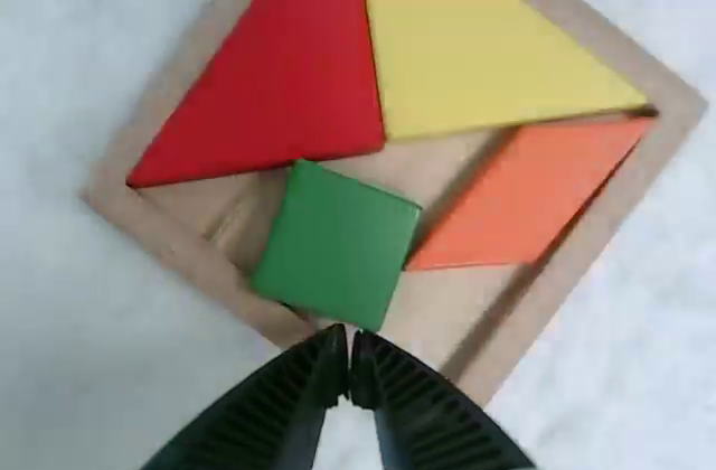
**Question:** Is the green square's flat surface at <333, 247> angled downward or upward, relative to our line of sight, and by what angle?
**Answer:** 0°.

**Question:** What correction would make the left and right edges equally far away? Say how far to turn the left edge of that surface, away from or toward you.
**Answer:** Turn it 4° toward me.

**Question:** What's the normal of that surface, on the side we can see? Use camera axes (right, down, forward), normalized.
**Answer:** x=-0.02, y=-0.03, z=-1.00

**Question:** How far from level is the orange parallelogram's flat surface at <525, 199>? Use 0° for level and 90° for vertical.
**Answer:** 2°.

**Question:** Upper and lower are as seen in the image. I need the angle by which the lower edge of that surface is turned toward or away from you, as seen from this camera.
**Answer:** 4° toward.

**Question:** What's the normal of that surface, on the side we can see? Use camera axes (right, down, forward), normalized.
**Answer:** x=0.02, y=-0.01, z=-1.00

